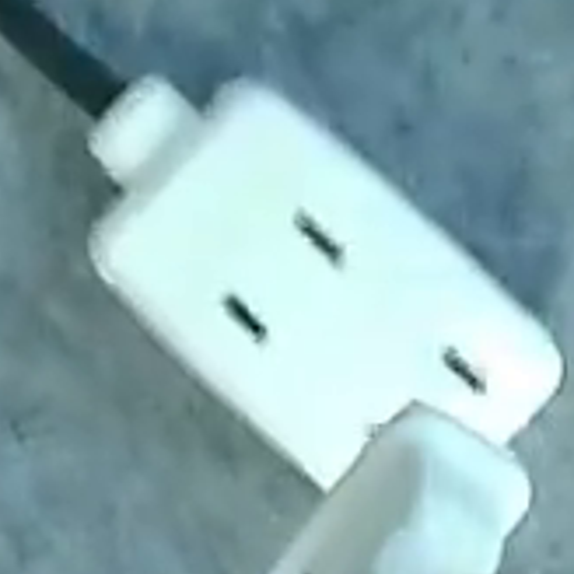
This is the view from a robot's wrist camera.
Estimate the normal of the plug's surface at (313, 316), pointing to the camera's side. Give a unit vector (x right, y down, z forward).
(-0.06, 0.11, -0.99)
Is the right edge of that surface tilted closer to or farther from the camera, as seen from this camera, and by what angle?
3 deg closer.
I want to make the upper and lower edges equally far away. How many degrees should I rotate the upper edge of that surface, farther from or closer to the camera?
Turn it 7 deg farther from the camera.
